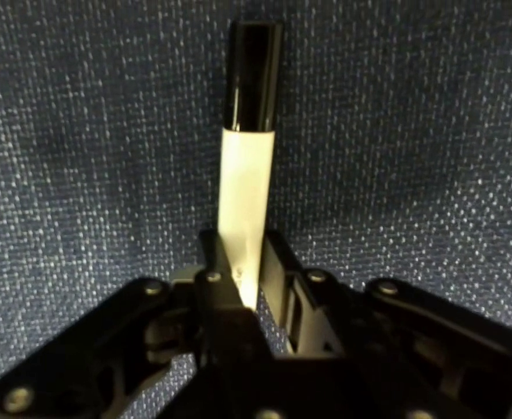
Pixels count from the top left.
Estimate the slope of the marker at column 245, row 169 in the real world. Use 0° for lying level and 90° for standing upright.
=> 2 degrees.
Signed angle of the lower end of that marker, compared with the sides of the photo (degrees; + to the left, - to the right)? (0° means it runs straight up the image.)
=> 3
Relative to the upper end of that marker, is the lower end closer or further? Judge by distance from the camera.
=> Further.
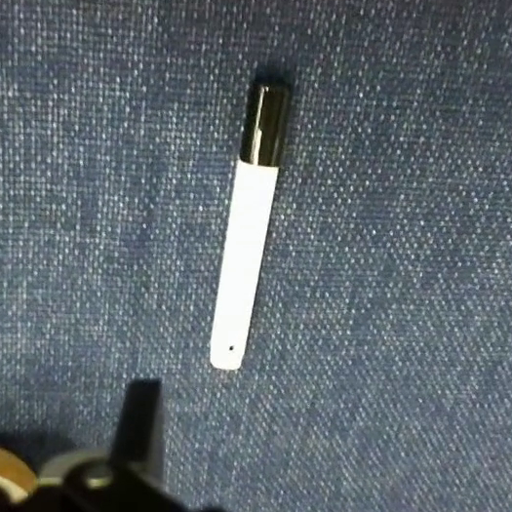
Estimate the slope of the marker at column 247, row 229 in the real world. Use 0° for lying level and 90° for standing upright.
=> 3 degrees.
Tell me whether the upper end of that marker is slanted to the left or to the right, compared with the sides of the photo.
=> To the right.
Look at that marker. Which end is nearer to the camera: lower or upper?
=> The upper end.
